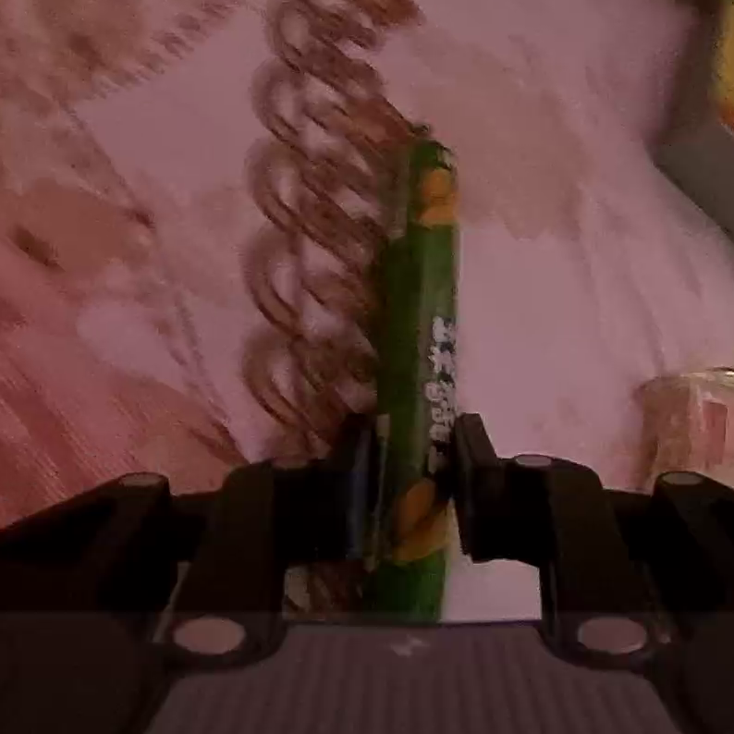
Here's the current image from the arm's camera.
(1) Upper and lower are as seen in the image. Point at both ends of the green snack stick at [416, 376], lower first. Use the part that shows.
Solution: [404, 618] and [428, 132]
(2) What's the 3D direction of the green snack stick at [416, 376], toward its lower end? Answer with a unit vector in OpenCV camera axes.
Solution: x=-0.07, y=0.95, z=-0.31
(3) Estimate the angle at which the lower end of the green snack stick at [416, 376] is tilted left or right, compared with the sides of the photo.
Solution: 3 deg left
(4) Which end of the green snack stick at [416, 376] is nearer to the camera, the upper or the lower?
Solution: the lower end
